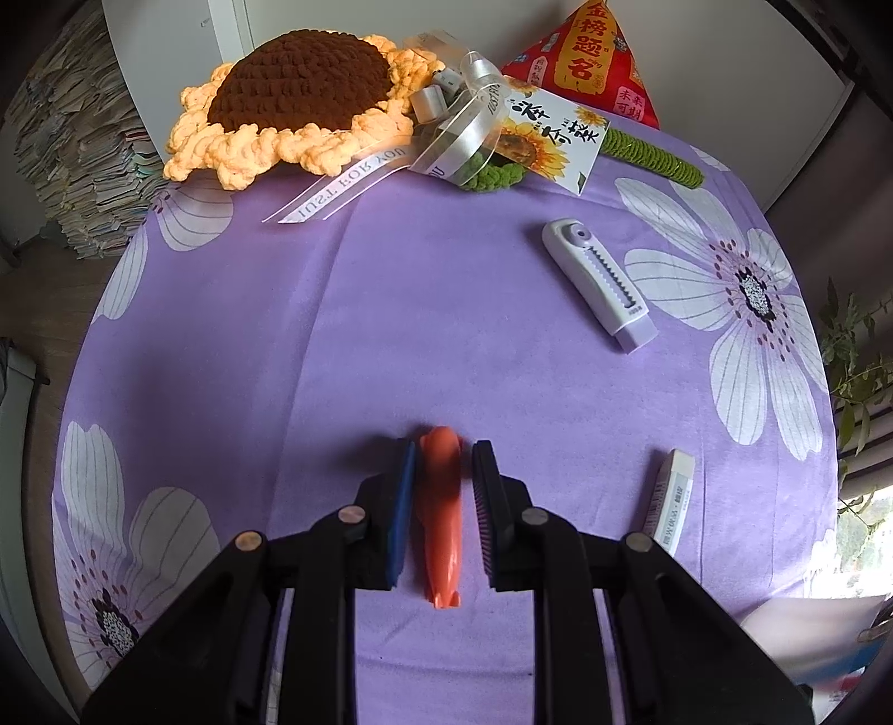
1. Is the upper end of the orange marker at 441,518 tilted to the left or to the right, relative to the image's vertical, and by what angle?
2° left
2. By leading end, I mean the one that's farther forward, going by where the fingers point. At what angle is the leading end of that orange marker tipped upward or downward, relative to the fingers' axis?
52° up
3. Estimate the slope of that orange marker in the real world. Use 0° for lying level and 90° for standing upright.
1°
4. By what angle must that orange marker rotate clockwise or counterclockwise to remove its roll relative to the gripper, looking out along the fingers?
turn it 2° CW
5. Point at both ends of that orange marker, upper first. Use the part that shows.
438,426 and 444,608
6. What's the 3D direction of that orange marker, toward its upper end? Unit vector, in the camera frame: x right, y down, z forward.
x=-0.03, y=-0.92, z=0.39
